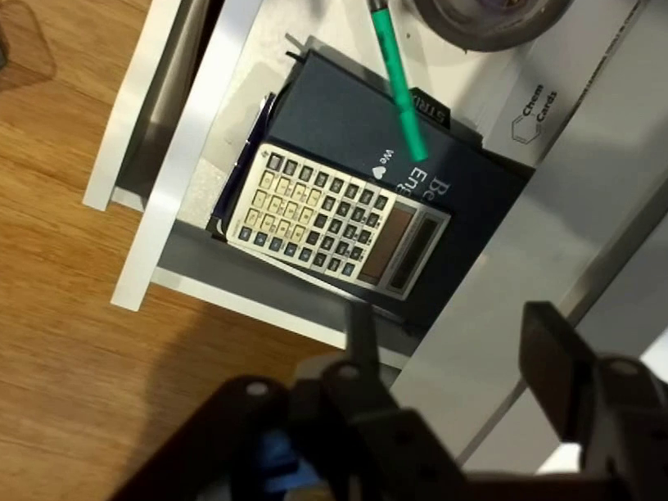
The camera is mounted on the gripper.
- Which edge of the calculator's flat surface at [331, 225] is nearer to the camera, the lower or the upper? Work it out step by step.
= Normal (right, down, forward): [0.11, 0.45, -0.89]
Result: Upper.
